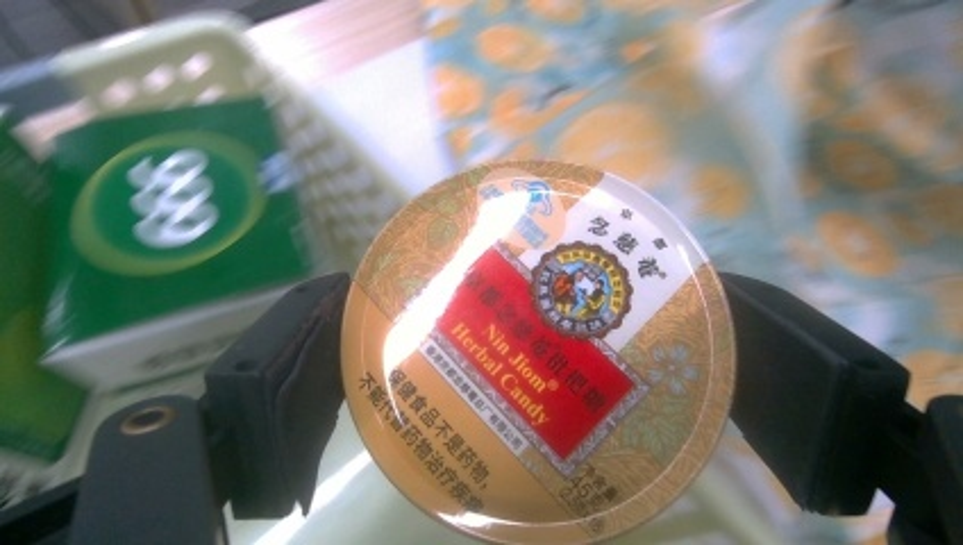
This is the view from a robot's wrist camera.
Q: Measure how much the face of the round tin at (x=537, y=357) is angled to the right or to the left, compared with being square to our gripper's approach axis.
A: to the left by 2 degrees
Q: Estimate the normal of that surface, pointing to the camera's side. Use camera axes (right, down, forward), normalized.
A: [-0.02, -0.24, -0.97]
